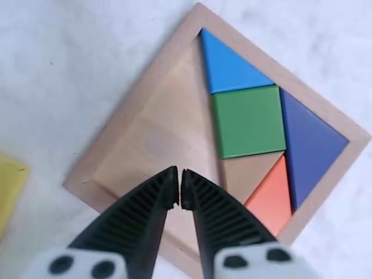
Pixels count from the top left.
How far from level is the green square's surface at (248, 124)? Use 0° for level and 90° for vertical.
1 degree
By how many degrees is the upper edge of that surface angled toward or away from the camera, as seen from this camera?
3 degrees away
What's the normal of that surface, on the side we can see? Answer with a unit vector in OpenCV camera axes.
(0.01, 0.01, -1.00)
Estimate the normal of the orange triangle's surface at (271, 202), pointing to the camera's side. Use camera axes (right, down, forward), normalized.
(0.01, 0.04, -1.00)
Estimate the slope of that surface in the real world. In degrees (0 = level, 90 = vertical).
1 degree
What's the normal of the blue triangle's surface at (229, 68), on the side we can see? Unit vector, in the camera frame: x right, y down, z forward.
(0.01, -0.02, -1.00)
